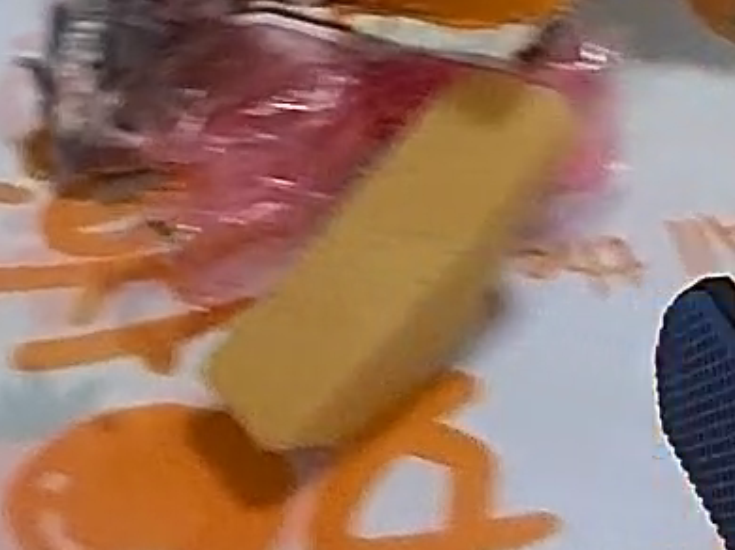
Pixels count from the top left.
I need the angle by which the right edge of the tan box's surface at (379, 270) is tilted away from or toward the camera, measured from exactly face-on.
20 degrees toward
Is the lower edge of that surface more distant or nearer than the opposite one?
nearer
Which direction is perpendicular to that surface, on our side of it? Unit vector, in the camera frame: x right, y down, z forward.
x=-0.33, y=-0.36, z=-0.87
